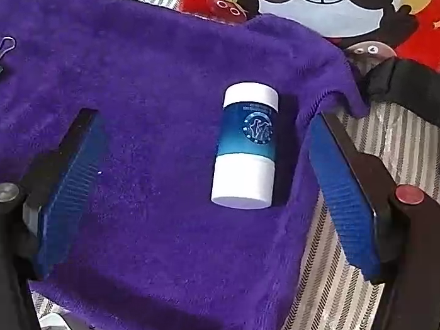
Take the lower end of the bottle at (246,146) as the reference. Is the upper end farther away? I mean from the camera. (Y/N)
Y
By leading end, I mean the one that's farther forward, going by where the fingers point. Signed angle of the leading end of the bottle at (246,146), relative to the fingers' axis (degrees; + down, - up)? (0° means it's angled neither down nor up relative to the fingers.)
-37
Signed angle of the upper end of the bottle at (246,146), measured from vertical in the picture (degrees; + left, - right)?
-6
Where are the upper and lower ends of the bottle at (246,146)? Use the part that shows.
(252,82) and (239,209)
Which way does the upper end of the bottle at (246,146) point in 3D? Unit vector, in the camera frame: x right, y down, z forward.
x=0.12, y=-0.96, z=0.27
